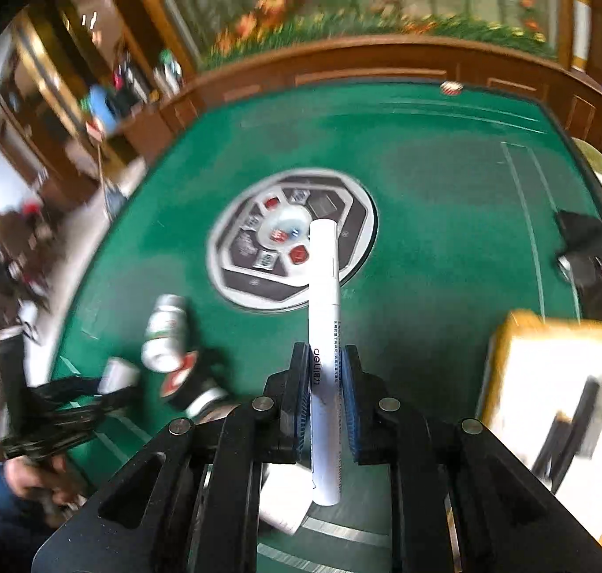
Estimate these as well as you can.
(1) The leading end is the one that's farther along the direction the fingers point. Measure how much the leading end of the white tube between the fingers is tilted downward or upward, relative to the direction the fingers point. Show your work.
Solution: Ends: upper <323, 219>; lower <326, 505>
Axis, lower to upper (right, down, forward): [0.00, -0.99, 0.16]
Fingers: [0.08, -0.25, 0.97]
Result: 66° up
